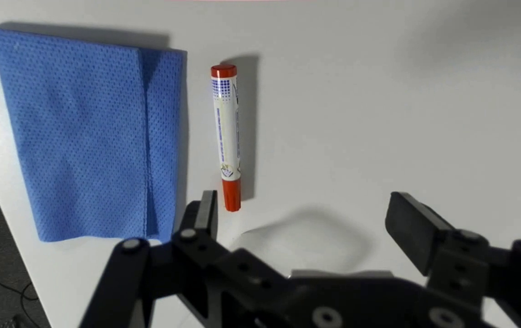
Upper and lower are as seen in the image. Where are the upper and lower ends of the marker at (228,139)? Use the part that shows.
(223,64) and (232,211)

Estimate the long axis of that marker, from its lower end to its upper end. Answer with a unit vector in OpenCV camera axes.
x=-0.01, y=-0.87, z=-0.50

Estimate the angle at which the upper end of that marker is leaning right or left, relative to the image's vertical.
4 deg left

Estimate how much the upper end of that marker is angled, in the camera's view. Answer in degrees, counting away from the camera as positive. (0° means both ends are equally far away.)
-27

